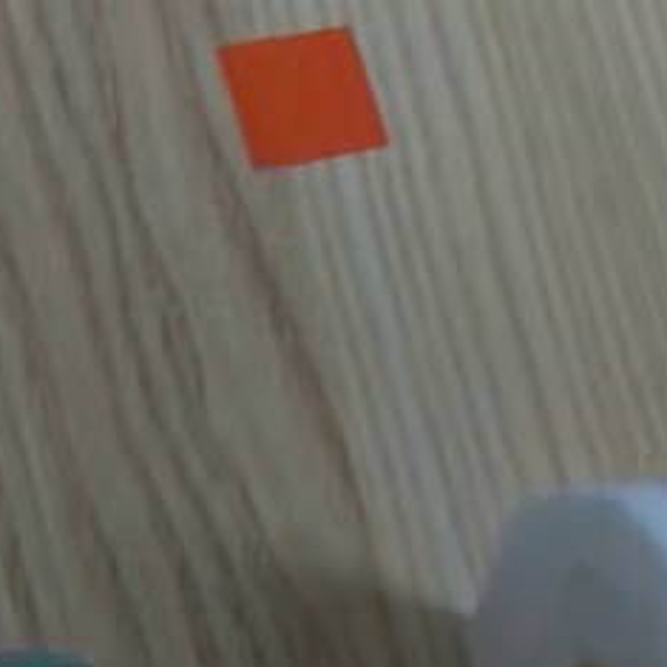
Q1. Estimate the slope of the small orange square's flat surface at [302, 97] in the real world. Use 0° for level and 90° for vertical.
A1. 0 degrees

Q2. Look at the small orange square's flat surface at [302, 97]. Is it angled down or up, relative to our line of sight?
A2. Up

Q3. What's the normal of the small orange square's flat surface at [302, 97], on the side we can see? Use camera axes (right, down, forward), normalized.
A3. [-0.01, -0.44, -0.90]

